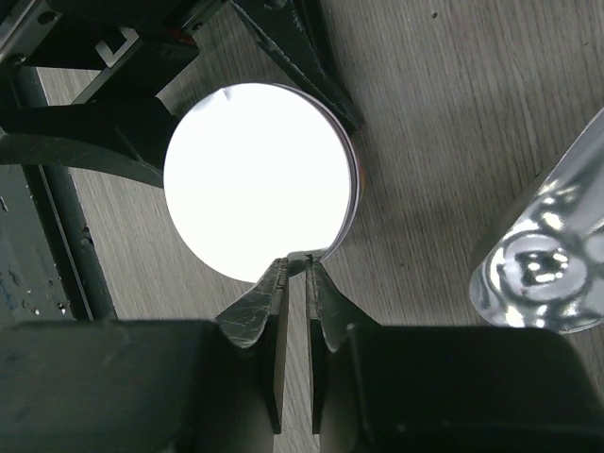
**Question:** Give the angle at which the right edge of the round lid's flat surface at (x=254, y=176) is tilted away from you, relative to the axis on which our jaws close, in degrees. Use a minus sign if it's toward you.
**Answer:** -15

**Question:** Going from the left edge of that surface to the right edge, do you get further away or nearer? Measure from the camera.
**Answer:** nearer

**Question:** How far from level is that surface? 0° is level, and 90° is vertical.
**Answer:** 2 degrees

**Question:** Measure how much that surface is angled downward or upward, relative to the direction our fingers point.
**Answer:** up by 40 degrees

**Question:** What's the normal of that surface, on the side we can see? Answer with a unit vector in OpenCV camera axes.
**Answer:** [-0.27, 0.17, -0.95]

